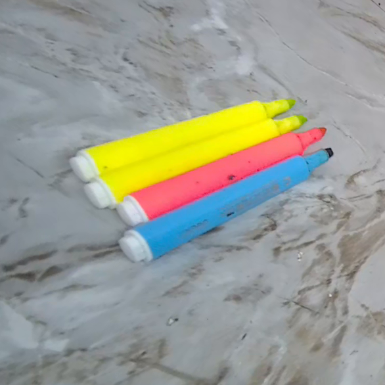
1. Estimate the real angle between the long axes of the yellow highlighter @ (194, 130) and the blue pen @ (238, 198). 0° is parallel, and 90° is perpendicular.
2 deg
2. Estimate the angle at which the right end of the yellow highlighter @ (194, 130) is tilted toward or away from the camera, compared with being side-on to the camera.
away from the camera by 26 deg
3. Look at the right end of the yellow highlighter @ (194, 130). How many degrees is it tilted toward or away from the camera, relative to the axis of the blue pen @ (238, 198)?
toward the camera by 1 deg
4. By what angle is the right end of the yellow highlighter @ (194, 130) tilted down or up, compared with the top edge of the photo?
up by 17 deg
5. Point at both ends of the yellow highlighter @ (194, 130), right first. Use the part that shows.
(294, 100) and (71, 167)
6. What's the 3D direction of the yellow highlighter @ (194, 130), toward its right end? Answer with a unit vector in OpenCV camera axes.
[0.83, -0.40, 0.38]
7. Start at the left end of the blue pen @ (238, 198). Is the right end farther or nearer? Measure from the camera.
farther
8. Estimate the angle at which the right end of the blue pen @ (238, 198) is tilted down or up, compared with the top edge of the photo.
up by 26 deg
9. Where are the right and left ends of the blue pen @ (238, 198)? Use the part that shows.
(332, 152) and (124, 254)
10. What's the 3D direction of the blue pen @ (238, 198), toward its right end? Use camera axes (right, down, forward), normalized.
[0.81, -0.43, 0.40]
